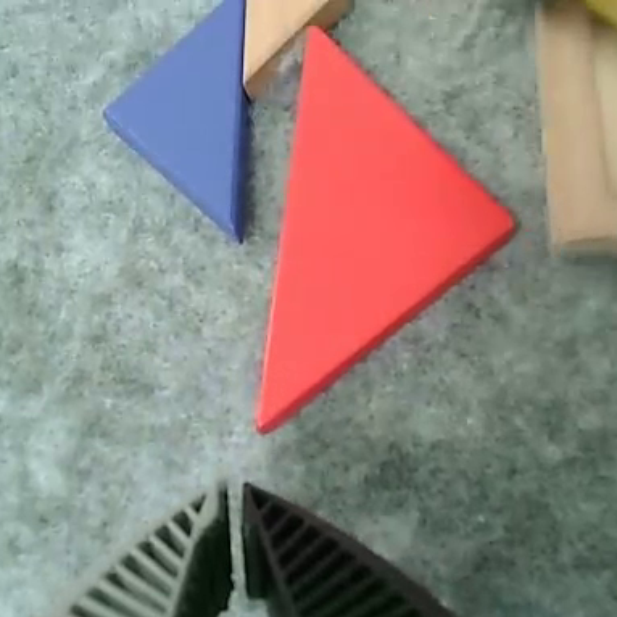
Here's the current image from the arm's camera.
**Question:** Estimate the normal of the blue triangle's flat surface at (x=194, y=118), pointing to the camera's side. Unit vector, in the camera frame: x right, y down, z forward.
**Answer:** [-0.14, -0.36, -0.92]

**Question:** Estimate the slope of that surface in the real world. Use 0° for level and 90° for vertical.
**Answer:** 1°

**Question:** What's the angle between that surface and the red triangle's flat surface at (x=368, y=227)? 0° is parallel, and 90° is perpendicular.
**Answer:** 2°

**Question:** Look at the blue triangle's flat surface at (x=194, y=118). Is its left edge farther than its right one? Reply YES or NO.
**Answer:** YES

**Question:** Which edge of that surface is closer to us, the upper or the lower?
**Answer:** lower

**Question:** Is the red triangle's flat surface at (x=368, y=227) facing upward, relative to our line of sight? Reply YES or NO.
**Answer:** YES

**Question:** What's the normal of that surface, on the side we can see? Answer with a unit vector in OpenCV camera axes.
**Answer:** [-0.13, -0.32, -0.94]

